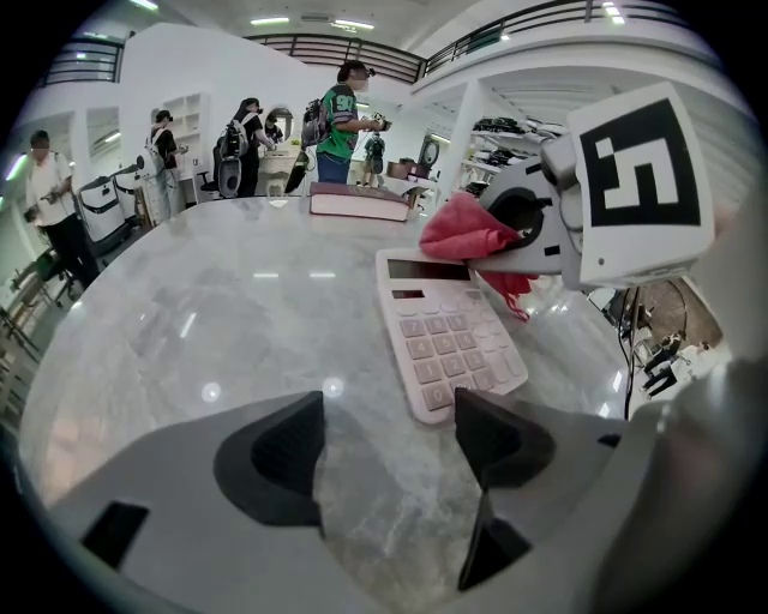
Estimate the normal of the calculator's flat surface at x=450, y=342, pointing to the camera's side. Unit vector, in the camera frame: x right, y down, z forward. (0.21, -0.59, -0.78)
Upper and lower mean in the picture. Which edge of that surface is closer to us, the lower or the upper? Lower.
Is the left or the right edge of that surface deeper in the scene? Right.
